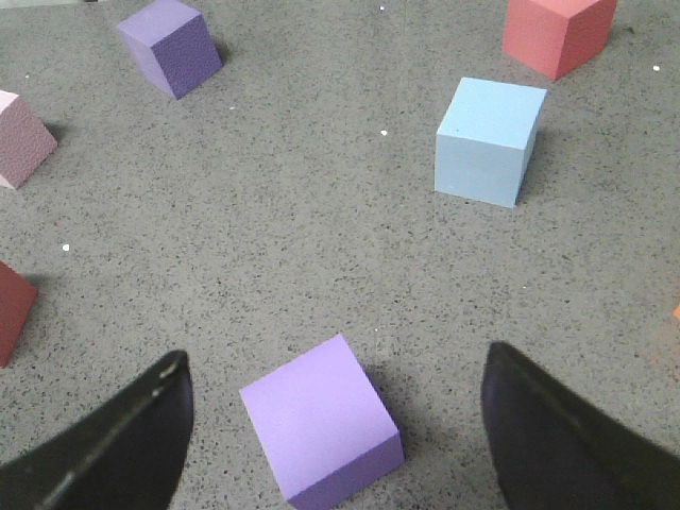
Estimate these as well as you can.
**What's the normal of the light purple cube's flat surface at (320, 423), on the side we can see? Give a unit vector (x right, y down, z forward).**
(-0.13, -0.53, -0.84)

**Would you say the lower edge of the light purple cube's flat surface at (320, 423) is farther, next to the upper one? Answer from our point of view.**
No.

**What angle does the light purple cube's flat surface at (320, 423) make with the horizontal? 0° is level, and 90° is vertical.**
1°.

